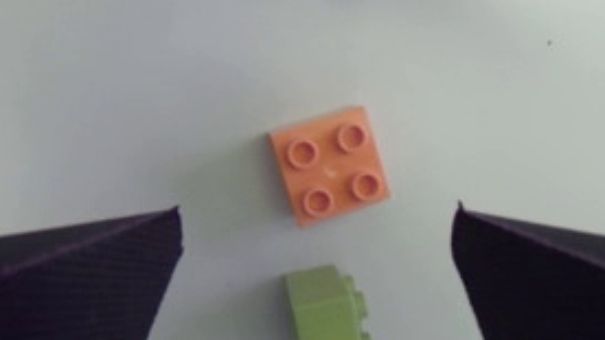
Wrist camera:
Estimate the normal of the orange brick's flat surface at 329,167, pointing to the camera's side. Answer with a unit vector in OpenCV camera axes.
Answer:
x=0.13, y=0.06, z=-0.99
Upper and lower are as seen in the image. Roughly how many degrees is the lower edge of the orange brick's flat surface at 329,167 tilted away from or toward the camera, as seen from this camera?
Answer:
away by 3°
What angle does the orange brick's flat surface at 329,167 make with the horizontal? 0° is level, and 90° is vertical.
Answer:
5°
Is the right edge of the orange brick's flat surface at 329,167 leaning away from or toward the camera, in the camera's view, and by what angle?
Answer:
away by 10°
